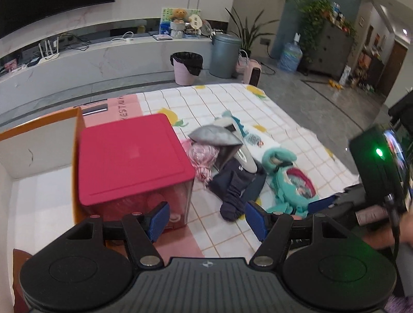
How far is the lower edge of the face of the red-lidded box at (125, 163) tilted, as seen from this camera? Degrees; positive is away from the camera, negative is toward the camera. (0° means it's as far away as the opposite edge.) -41
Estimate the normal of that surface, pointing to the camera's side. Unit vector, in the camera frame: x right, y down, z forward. (0.16, -0.68, -0.71)
